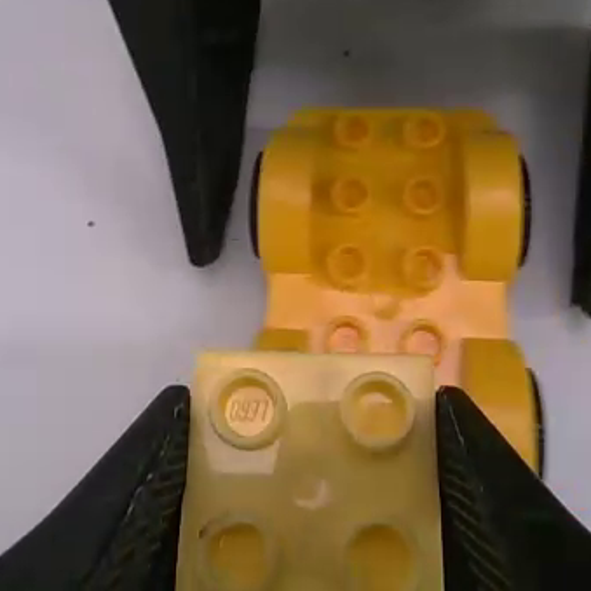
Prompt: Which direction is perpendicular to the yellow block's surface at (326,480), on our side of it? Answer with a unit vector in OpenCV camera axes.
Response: (-0.01, -0.06, -1.00)

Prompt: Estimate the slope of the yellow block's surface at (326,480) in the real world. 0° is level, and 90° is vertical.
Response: 11 degrees

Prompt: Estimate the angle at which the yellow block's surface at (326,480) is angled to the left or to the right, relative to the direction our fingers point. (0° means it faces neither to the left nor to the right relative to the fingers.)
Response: 0 degrees

